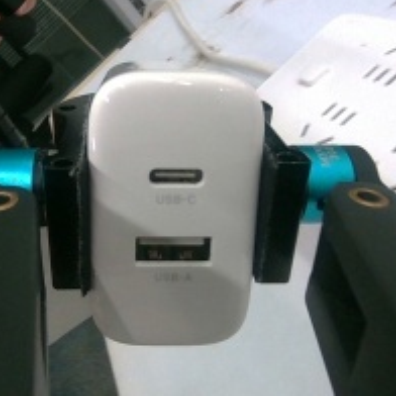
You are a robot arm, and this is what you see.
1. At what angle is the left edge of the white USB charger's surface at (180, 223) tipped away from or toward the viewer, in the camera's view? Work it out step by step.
Normal (right, down, forward): x=0.12, y=0.33, z=-0.94
Result: 5 degrees toward
